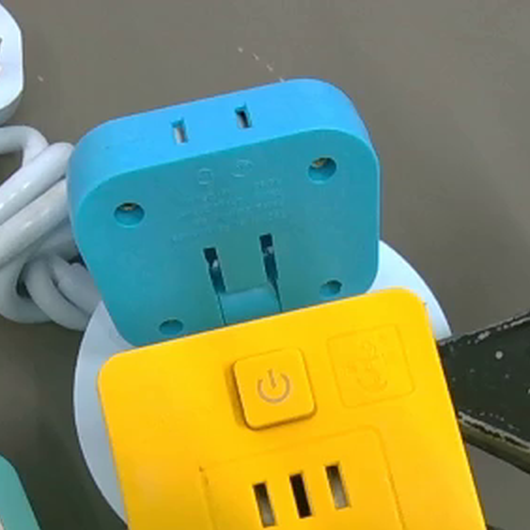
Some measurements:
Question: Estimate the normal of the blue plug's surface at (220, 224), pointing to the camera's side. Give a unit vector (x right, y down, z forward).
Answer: x=0.21, y=0.65, z=-0.73

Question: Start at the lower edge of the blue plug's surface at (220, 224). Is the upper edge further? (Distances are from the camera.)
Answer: No.

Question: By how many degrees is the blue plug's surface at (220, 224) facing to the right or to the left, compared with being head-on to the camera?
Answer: 13° right.

